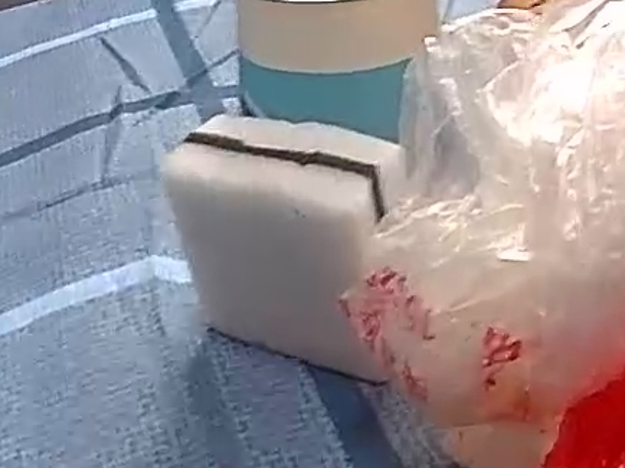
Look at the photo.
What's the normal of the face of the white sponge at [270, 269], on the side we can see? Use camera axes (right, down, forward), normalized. x=-0.46, y=0.56, z=-0.69
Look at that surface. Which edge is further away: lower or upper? the lower edge
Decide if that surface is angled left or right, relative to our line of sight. left
